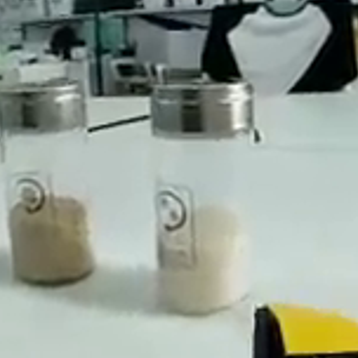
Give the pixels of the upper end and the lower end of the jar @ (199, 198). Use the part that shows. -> (198, 84) and (197, 312)
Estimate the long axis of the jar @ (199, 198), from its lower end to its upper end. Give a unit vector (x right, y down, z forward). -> x=-0.02, y=-0.97, z=-0.23
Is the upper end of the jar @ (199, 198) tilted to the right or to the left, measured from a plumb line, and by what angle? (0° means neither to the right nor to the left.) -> right by 1 deg
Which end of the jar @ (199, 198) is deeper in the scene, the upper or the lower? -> lower
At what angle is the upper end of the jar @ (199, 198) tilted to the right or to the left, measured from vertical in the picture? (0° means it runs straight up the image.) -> 0 deg
